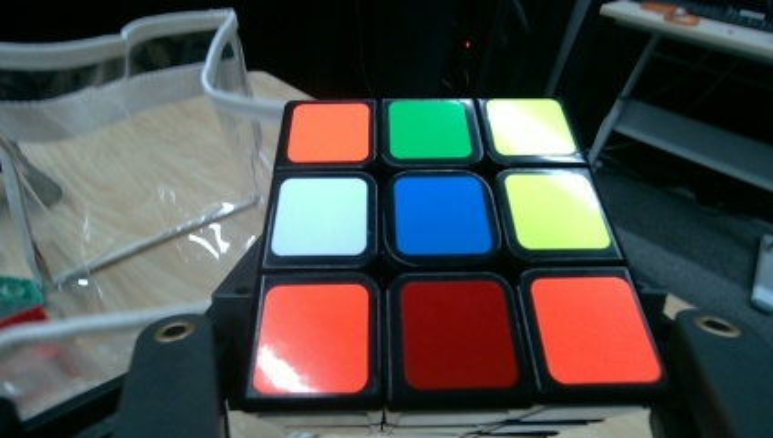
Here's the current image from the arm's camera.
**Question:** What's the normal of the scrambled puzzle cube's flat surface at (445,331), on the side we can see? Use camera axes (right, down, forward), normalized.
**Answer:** x=0.00, y=-0.53, z=-0.85

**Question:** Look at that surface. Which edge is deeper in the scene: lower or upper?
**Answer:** the upper edge

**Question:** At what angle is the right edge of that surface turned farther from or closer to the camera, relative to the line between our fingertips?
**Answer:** closer to the camera by 1°

